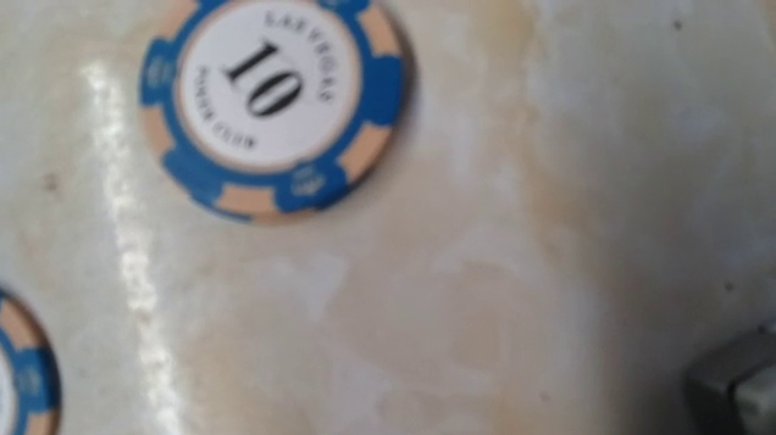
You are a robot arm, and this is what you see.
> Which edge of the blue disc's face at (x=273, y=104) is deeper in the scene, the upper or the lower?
upper
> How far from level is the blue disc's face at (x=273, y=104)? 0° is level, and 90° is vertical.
1°
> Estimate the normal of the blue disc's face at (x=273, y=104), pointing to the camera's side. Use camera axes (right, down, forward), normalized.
[-0.04, -0.10, -0.99]
